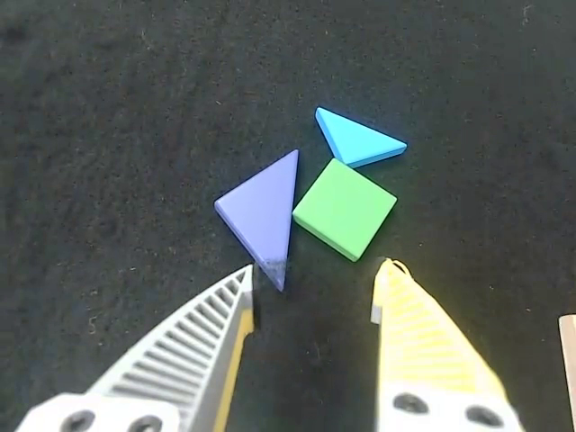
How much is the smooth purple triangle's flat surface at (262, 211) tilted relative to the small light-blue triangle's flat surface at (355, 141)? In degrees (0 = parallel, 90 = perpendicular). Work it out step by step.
Normal (right, down, forward): x=0.11, y=-0.34, z=-0.94
Other normal: x=0.09, y=-0.36, z=-0.93
Result: 2 degrees.
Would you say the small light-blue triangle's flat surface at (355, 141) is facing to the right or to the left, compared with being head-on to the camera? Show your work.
Normal (right, down, forward): x=0.09, y=-0.36, z=-0.93
Result: Right.
